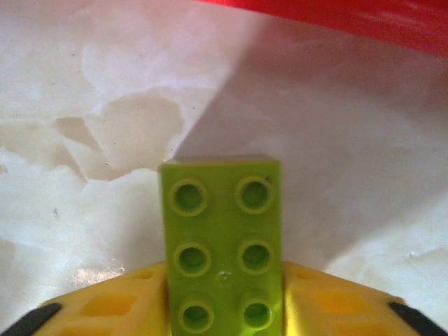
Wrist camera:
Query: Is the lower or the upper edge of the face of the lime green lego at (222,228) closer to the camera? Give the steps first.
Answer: Normal (right, down, forward): [0.00, 0.13, -0.99]
Result: Upper.
